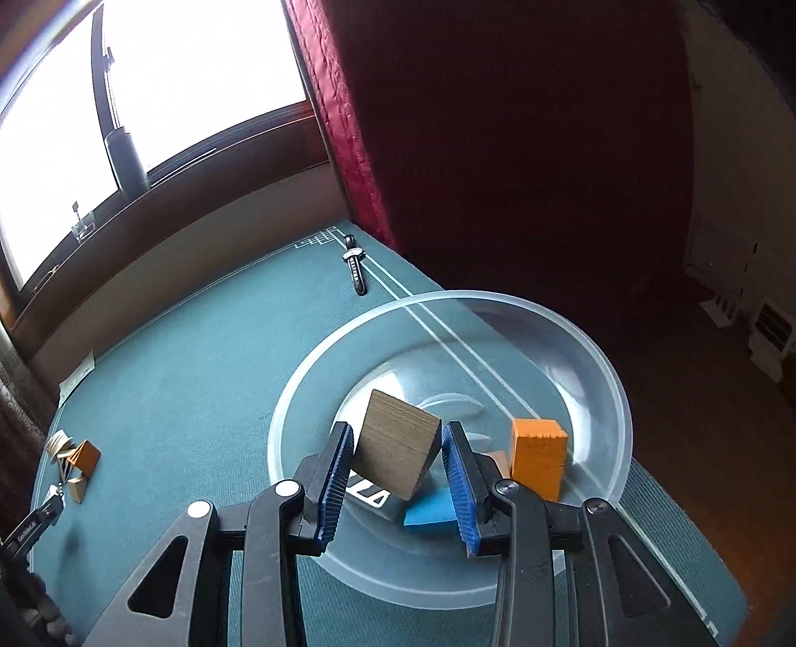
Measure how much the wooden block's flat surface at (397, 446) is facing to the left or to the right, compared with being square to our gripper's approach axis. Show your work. Normal (right, down, forward): (-0.31, -0.07, -0.95)
Fingers: (0.00, -0.17, 0.99)
Result: 19 degrees left
